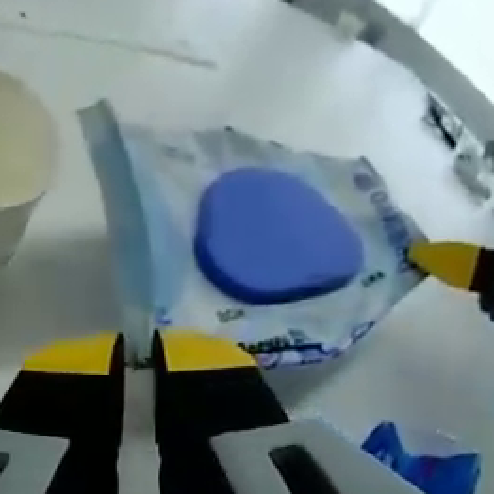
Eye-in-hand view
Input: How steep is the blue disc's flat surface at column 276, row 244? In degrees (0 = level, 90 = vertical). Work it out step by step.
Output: Normal (right, down, forward): [0.58, -0.47, -0.67]
Up: [0.54, -0.57, -0.62]
Result: 7 degrees
